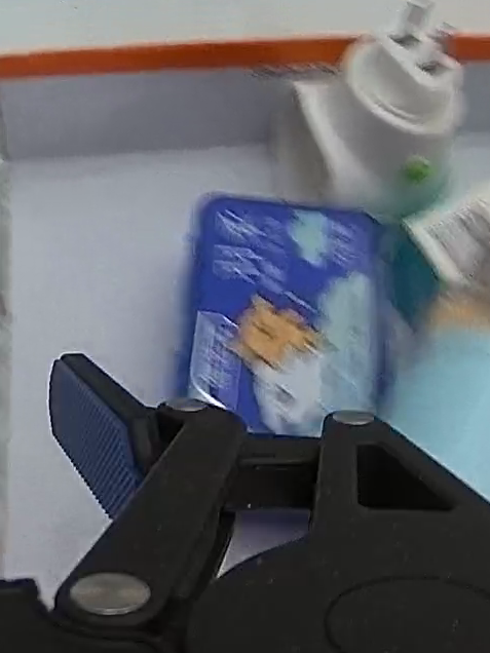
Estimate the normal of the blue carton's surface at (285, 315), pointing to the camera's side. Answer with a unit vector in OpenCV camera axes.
[0.17, -0.47, -0.87]
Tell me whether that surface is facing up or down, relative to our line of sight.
up
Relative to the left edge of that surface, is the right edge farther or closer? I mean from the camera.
farther
